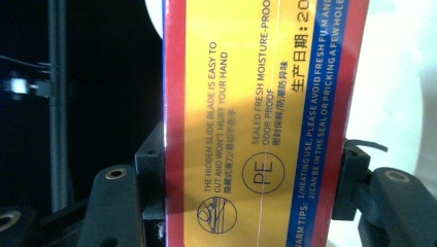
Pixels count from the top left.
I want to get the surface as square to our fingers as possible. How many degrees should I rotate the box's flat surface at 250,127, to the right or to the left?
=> turn it right by 1 deg
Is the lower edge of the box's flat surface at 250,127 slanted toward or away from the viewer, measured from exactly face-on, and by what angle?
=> away by 15 deg
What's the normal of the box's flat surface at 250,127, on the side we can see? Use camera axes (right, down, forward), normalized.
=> x=-0.01, y=0.24, z=-0.97
